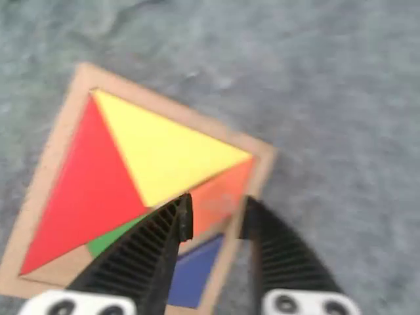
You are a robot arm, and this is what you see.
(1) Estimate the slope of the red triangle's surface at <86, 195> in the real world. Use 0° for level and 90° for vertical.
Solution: 2°.
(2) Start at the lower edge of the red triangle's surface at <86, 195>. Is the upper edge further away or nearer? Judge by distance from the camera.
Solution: Nearer.
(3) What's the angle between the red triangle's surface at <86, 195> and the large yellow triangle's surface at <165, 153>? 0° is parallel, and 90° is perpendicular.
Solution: 2°.
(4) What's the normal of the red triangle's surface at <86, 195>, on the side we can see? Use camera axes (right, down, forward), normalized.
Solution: (0.27, 0.15, -0.95)
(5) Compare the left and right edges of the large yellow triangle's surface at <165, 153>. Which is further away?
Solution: The right edge.
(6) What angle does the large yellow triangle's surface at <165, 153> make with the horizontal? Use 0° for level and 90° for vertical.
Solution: 1°.
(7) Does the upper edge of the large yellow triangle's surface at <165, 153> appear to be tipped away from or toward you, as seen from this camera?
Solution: Toward me.
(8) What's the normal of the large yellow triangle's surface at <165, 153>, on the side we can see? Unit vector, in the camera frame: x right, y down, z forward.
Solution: (0.31, 0.15, -0.94)
